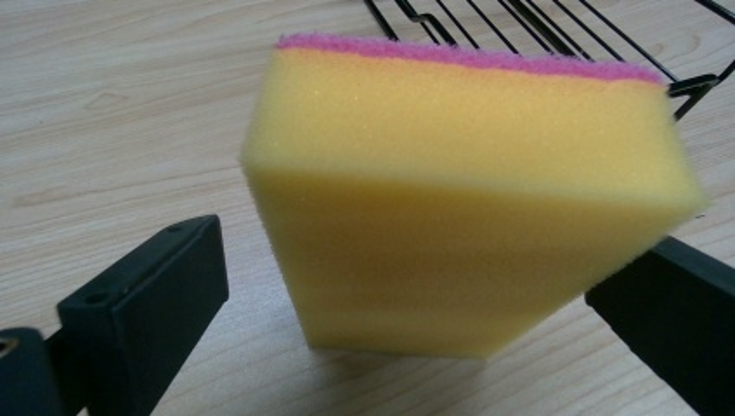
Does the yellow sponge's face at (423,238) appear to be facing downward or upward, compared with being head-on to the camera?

Down

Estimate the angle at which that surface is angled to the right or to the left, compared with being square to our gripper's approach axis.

Left by 4°

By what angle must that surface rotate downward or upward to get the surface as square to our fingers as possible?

Turn it up by 39°

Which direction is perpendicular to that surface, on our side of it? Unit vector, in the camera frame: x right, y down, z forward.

x=-0.05, y=0.83, z=-0.56

